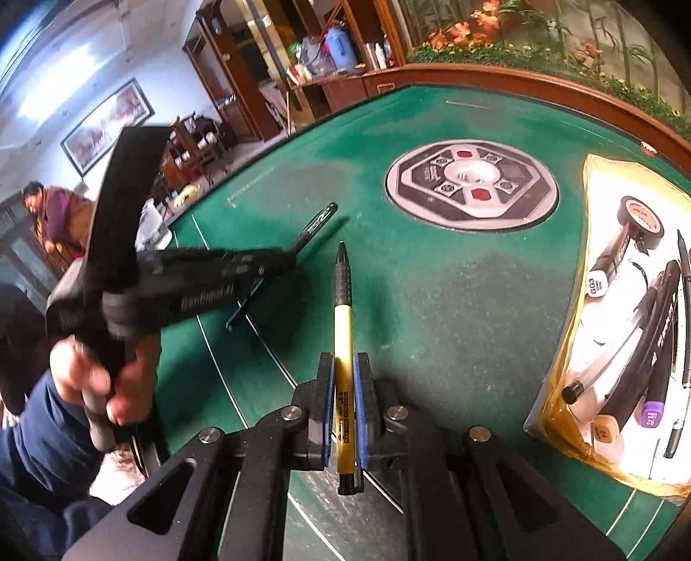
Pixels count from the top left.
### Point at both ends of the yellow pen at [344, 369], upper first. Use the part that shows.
[340, 241] and [348, 494]

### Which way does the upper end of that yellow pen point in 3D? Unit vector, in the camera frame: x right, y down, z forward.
(-0.03, -0.82, 0.57)

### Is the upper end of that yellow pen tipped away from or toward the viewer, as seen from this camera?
away from the viewer

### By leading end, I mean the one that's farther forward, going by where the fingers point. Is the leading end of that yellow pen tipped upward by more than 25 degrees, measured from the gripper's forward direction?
yes

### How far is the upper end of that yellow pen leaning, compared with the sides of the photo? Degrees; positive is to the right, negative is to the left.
-2

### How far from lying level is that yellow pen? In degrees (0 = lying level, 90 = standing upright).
5 degrees

